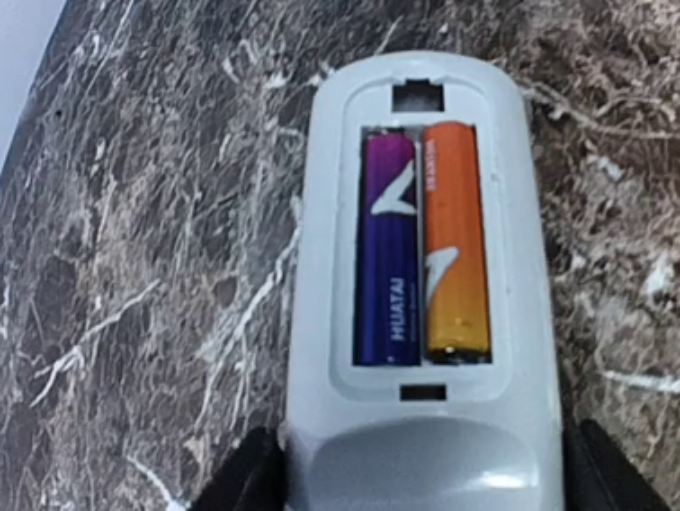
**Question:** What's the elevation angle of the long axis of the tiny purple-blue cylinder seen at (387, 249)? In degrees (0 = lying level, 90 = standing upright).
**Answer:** 12 degrees

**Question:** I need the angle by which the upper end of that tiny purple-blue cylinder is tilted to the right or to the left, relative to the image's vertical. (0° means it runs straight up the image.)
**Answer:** 2 degrees right

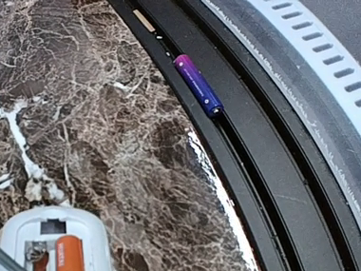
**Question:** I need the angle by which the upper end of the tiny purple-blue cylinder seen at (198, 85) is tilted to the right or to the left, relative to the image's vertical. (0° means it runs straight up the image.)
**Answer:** 35 degrees left

